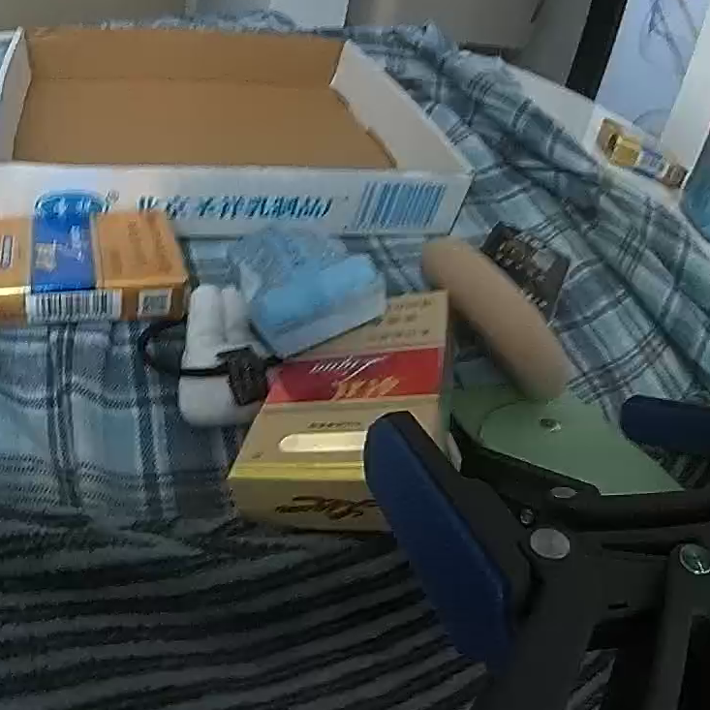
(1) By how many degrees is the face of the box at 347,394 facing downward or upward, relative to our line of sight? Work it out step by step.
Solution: Normal (right, down, forward): (-0.20, -0.80, -0.57)
Result: Upward by 51 degrees
